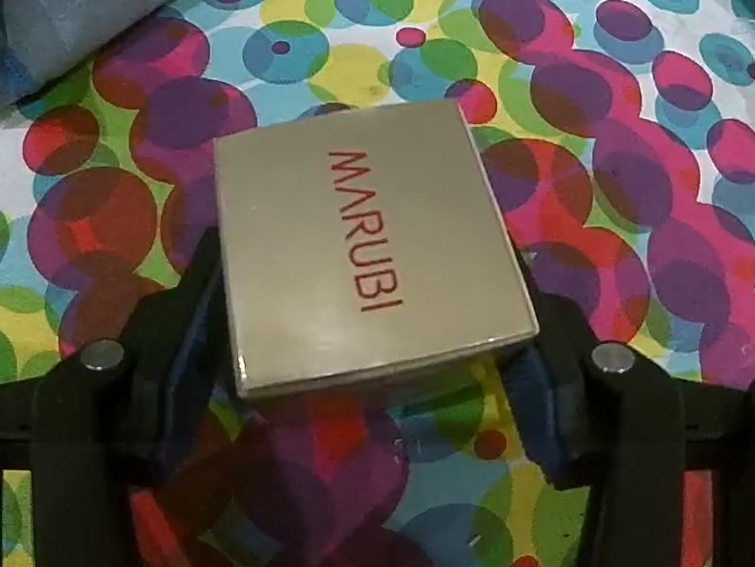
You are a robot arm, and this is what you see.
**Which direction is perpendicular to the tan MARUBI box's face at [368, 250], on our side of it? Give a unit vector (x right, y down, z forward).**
(0.02, -0.33, -0.95)

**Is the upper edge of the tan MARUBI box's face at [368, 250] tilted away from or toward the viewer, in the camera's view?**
away

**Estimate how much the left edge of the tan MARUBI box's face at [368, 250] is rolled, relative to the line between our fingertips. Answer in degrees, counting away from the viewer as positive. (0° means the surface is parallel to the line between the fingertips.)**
1

